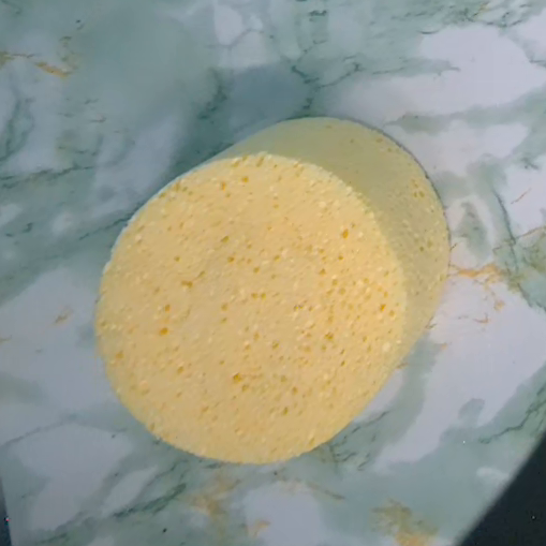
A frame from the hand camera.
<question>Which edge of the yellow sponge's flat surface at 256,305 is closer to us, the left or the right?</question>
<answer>right</answer>
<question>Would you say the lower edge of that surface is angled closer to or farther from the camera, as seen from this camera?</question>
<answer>farther</answer>
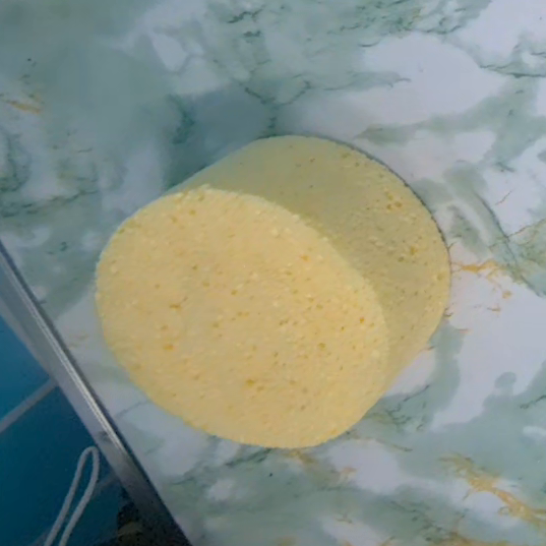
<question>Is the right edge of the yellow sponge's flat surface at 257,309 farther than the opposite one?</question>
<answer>no</answer>
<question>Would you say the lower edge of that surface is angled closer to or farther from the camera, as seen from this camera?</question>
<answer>farther</answer>
